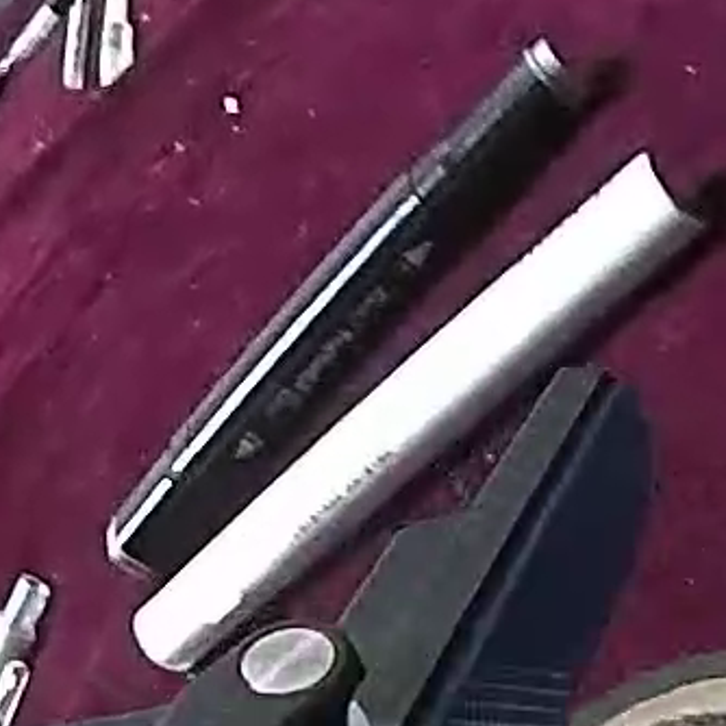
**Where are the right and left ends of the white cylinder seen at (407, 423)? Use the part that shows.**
(676, 192) and (145, 655)

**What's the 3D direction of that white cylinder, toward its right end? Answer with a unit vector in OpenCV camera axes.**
(0.65, -0.58, -0.49)

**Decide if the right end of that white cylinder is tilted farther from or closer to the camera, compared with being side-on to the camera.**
closer to the camera

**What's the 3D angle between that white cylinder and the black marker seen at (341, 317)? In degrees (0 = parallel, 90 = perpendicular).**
9°

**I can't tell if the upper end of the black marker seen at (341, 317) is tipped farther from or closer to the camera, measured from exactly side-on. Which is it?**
closer to the camera

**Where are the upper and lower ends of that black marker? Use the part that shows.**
(568, 68) and (127, 572)

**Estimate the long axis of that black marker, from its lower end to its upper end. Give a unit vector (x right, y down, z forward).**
(0.63, -0.68, -0.37)

